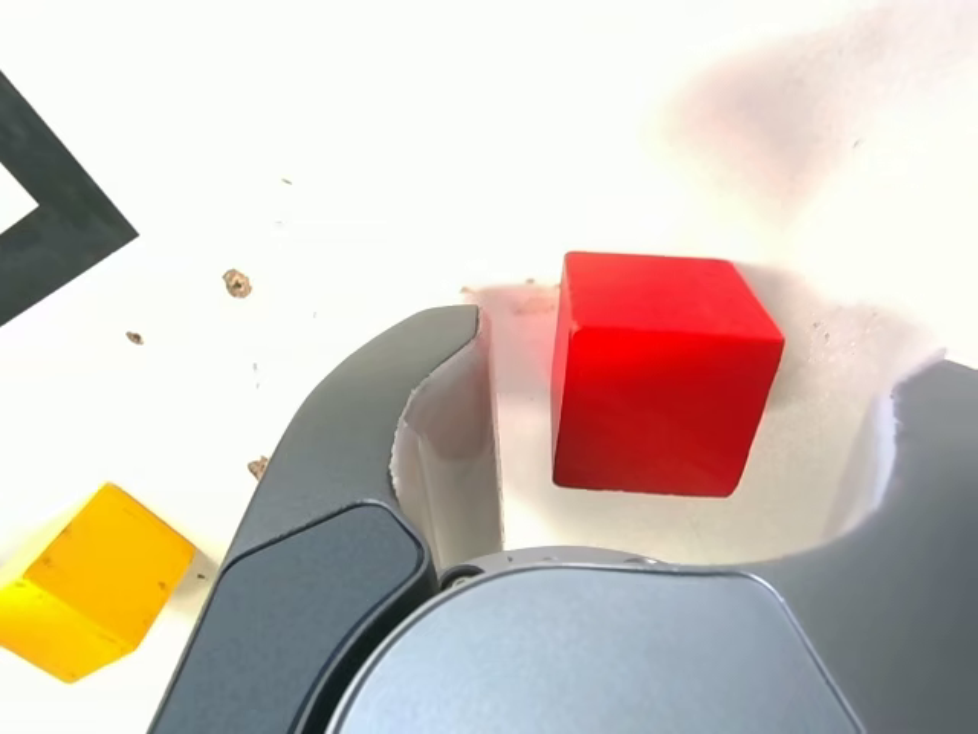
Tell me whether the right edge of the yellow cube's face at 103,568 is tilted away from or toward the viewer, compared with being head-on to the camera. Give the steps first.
Normal (right, down, forward): (0.84, -0.40, -0.36)
Result: Away.
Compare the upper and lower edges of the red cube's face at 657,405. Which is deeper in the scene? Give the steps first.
Normal (right, down, forward): (-0.08, 0.50, -0.86)
Result: Lower.
